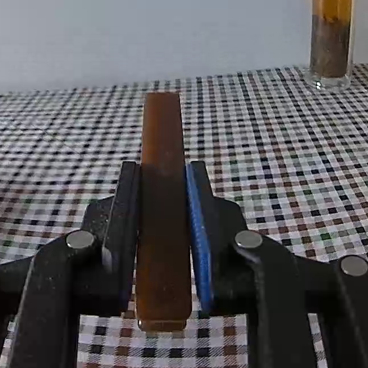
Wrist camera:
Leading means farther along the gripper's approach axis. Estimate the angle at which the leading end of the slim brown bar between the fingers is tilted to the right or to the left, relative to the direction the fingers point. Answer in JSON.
{"direction": "none", "degrees": 0}
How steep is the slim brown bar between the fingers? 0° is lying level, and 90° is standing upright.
14°
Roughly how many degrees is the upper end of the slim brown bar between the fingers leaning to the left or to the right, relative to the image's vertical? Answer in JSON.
{"direction": "left", "degrees": 1}
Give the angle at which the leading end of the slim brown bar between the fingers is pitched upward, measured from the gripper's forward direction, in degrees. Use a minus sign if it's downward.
21
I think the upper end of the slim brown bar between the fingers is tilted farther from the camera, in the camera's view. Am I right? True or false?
true
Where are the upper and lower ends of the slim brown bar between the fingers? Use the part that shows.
(161, 92) and (164, 331)
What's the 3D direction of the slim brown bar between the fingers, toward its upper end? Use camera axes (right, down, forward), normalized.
(-0.05, -0.80, 0.60)
